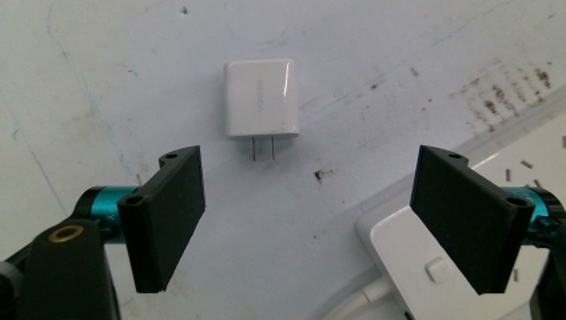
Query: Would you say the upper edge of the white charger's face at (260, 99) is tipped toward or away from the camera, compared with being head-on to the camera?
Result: Away.
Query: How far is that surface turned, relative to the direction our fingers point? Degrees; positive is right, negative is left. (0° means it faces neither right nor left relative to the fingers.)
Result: 0
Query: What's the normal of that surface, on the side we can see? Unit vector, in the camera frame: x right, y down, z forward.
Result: (0.00, -0.08, -1.00)
